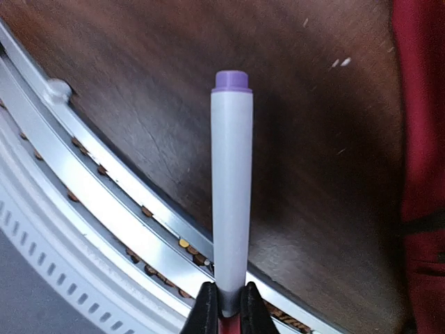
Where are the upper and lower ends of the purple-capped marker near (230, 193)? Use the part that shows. (229, 70) and (230, 316)
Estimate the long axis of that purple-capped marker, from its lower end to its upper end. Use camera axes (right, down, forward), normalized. (-0.01, -0.97, -0.23)
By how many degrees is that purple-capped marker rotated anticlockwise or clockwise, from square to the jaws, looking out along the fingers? clockwise by 1°
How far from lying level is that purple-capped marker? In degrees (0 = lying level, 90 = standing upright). 6°
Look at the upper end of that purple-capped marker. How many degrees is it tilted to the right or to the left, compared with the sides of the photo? 0°
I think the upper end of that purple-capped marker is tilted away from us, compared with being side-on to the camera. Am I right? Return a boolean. false
